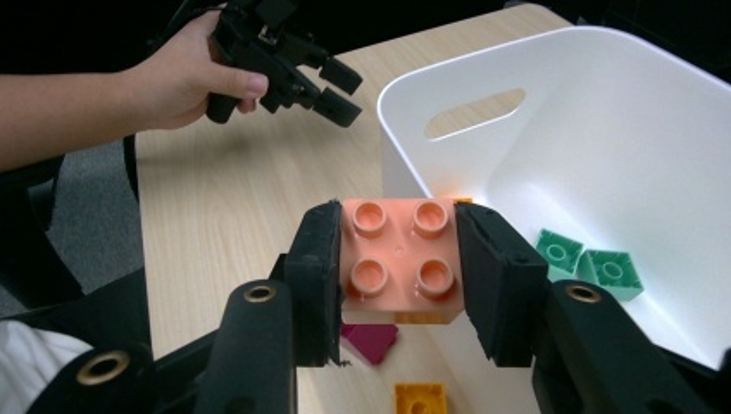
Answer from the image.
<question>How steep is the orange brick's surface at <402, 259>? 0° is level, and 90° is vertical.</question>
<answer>12°</answer>
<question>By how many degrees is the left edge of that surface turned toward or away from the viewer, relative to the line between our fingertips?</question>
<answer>2° away from the viewer</answer>
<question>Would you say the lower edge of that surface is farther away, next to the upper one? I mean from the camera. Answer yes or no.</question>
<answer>no</answer>
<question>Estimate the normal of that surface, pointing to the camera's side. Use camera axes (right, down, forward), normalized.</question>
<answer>(-0.02, -0.43, -0.90)</answer>
